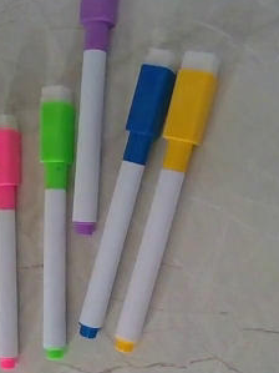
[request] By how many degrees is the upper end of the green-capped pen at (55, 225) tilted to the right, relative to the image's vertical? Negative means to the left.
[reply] 1
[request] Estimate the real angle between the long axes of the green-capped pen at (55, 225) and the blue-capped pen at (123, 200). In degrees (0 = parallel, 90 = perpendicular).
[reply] 13 degrees.
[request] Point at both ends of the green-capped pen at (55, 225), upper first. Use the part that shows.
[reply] (58, 86) and (53, 358)
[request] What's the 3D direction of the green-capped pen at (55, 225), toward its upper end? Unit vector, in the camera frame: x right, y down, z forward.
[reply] (0.04, -1.00, -0.04)
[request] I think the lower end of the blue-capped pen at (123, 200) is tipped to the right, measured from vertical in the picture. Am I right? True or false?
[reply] False.
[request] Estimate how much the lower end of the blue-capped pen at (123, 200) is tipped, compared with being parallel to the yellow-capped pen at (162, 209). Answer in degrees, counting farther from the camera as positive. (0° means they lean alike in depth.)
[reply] 1
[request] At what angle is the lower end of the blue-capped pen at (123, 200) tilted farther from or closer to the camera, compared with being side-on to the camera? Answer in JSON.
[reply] {"direction": "farther", "degrees": 7}
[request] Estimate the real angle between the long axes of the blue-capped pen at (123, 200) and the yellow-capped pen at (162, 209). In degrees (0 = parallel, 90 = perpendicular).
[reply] 2 degrees.
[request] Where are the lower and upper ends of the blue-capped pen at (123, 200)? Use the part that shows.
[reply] (86, 337) and (164, 50)
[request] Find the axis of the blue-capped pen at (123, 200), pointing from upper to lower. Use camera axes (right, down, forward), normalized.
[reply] (-0.26, 0.96, 0.08)
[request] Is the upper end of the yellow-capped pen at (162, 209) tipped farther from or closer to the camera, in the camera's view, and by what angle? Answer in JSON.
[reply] {"direction": "closer", "degrees": 6}
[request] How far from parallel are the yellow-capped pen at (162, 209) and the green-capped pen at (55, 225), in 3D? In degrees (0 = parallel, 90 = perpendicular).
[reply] 12 degrees.
